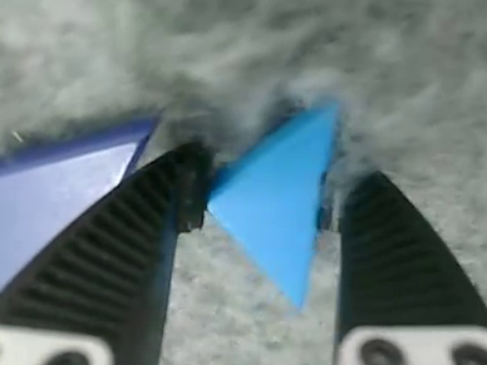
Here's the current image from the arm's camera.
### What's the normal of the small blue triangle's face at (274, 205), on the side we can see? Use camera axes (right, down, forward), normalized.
x=-0.05, y=0.50, z=-0.86

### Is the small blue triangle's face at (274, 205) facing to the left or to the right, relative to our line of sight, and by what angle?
0°.

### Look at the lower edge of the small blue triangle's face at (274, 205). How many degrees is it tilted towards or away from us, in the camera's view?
Away by 32°.

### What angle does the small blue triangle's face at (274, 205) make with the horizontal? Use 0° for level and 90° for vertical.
5°.

